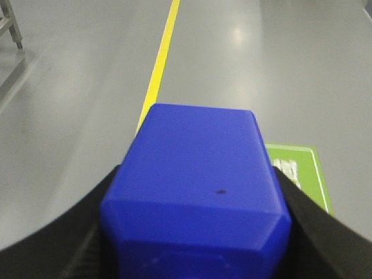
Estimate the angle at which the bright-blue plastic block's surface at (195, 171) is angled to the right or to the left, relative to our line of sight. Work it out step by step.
Normal (right, down, forward): (0.02, -0.87, -0.48)
Result: 3° right
